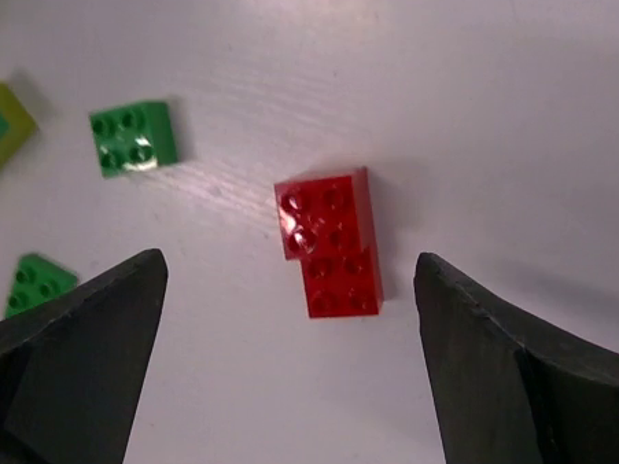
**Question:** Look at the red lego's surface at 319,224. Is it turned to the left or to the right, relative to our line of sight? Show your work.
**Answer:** Normal (right, down, forward): (-0.24, 0.16, -0.96)
Result: to the left

